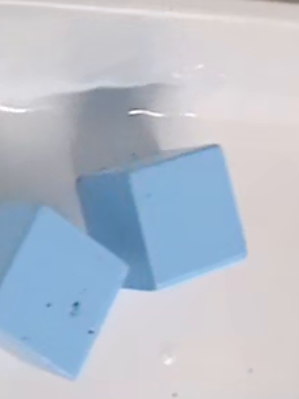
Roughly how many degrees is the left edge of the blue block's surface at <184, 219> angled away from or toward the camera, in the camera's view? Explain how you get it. Normal (right, down, forward): x=0.44, y=-0.02, z=-0.90
Result: 28 degrees toward
